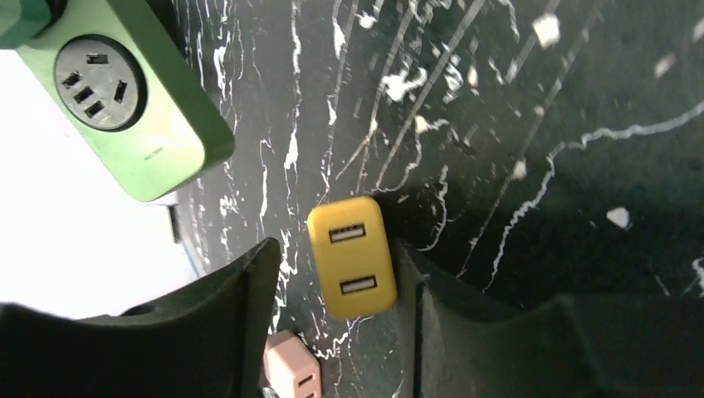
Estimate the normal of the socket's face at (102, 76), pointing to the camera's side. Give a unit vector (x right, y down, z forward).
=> [-0.14, 0.38, -0.92]
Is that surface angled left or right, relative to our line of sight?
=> left
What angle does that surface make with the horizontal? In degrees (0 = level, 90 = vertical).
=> 46°
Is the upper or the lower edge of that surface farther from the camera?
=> lower
